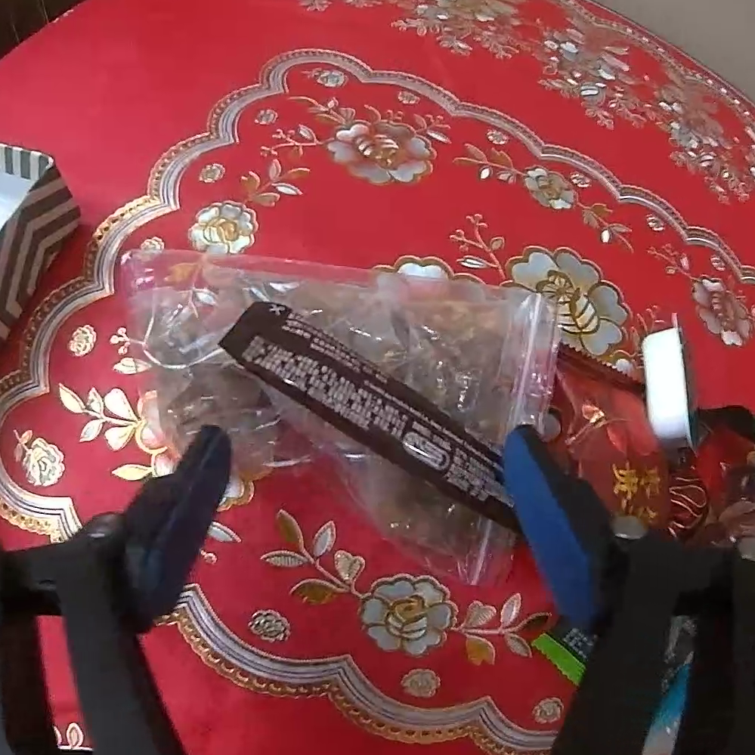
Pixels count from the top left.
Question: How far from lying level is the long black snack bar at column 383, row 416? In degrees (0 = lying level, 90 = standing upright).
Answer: 12°

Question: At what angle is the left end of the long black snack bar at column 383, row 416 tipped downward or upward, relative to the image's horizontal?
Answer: Up by 33°

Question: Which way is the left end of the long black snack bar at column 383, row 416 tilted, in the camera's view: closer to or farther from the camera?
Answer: Closer

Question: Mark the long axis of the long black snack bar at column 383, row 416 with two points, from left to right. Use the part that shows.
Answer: column 237, row 316 and column 532, row 510

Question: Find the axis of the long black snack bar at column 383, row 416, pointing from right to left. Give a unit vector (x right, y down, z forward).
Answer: [-0.82, -0.56, -0.15]

